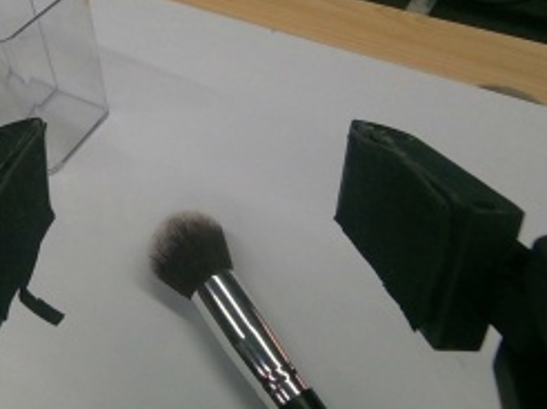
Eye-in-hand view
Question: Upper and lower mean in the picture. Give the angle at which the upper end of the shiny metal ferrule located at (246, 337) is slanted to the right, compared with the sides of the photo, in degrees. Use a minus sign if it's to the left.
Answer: -35

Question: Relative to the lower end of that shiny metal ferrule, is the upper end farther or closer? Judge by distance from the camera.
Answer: Farther

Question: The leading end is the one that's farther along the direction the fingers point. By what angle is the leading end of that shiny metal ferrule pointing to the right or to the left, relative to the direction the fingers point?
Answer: 34° left

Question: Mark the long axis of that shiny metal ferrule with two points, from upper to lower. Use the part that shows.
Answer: (207, 280) and (290, 401)

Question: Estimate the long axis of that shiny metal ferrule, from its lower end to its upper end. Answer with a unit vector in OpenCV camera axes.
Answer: (-0.61, -0.71, 0.36)

